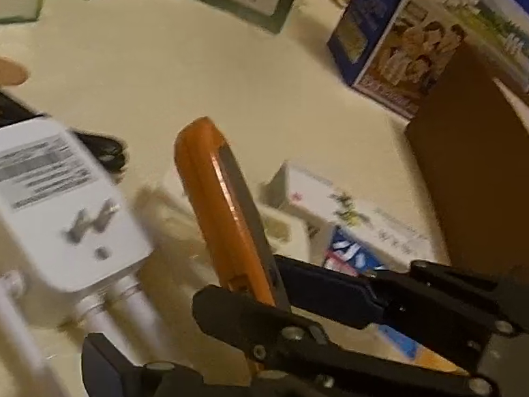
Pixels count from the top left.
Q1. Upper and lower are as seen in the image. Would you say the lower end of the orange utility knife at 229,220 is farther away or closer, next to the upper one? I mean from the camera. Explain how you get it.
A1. Ends: lower 268,317; upper 184,126
Axis, upper to lower (right, down, forward): x=0.44, y=0.89, z=-0.16
Result: Closer

